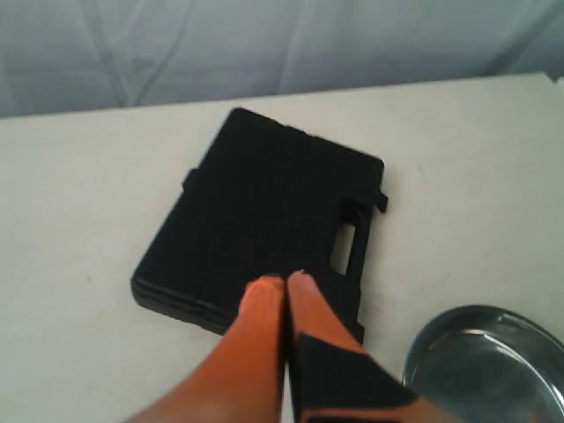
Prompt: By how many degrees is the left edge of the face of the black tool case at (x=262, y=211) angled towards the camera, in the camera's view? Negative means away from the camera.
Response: 16

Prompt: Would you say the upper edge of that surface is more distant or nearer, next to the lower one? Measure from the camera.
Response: more distant

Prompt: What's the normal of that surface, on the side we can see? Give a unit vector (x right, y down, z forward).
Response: [0.26, -0.56, -0.78]

